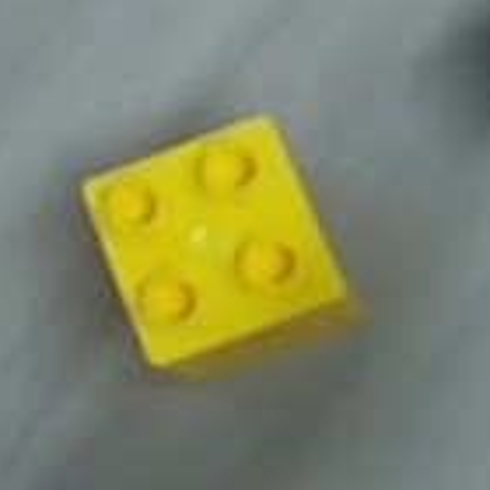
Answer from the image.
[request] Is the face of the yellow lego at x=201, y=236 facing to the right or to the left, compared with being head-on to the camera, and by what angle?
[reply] 13° to the left
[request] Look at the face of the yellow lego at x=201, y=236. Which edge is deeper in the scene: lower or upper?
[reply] the upper edge
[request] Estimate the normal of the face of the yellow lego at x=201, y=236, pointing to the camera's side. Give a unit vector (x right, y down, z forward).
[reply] x=-0.19, y=-0.14, z=-0.97
